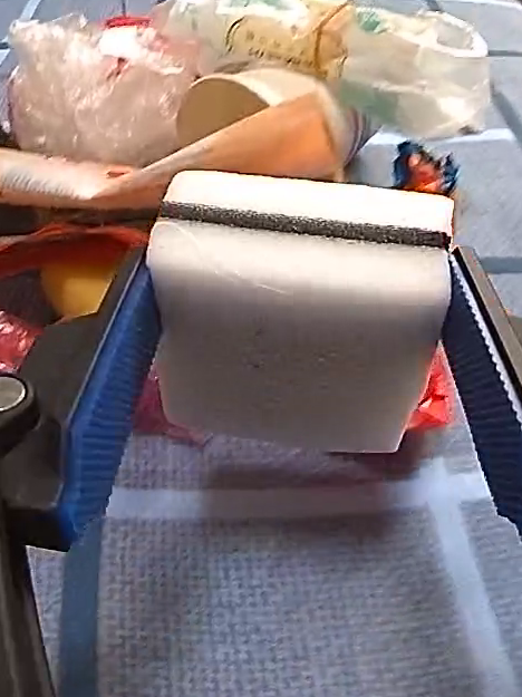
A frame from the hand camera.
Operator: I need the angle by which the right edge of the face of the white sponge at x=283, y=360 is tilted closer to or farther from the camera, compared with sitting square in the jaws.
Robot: Closer by 8°
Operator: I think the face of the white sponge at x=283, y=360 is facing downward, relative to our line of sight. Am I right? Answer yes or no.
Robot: Yes
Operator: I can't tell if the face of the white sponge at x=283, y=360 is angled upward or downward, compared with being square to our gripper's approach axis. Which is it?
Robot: Down
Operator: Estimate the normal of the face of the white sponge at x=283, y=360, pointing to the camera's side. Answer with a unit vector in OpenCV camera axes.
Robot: [-0.17, 0.79, -0.59]
